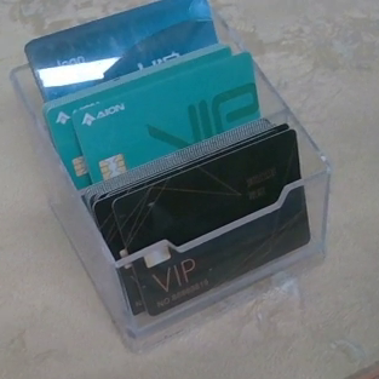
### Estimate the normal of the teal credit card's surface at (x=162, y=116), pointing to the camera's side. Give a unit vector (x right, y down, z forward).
(0.44, 0.14, -0.89)

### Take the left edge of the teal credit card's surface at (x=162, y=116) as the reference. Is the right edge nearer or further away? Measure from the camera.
further away

